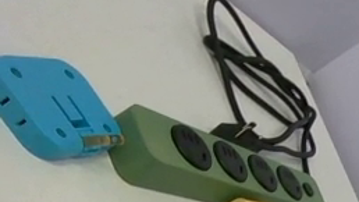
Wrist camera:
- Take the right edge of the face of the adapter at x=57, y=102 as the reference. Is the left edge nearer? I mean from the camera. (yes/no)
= yes
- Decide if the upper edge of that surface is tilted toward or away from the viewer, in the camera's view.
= away
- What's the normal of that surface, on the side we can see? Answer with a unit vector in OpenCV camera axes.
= (0.72, -0.53, -0.46)
